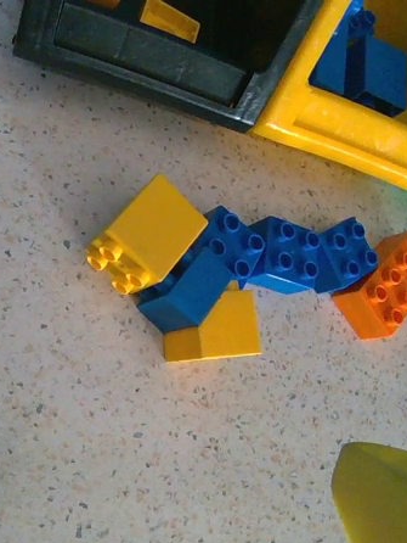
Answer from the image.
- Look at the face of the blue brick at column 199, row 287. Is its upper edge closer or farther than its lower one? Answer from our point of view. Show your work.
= Normal (right, down, forward): x=0.51, y=-0.24, z=-0.83
Result: farther
